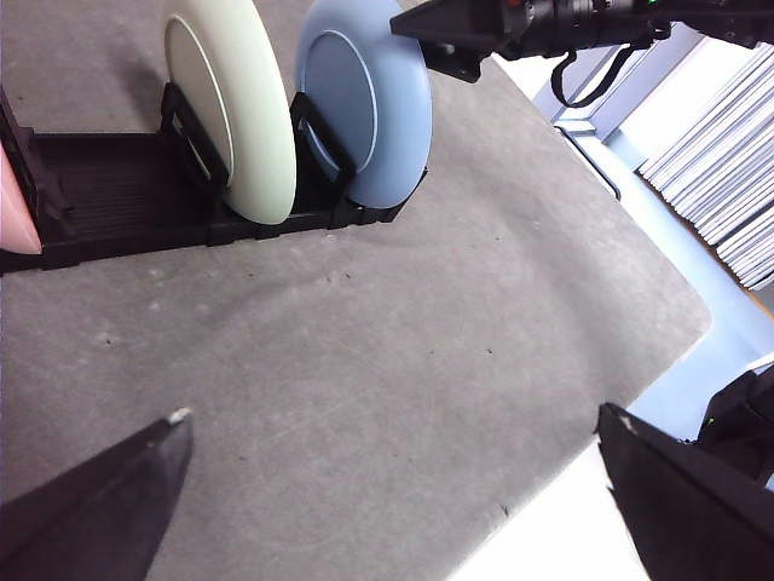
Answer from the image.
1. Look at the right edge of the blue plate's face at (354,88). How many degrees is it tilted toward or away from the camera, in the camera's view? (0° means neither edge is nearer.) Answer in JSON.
{"direction": "toward", "degrees": 60}
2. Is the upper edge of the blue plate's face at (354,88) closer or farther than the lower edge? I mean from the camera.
Closer.
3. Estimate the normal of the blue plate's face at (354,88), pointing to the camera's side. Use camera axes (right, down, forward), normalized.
x=-0.83, y=0.31, z=-0.47
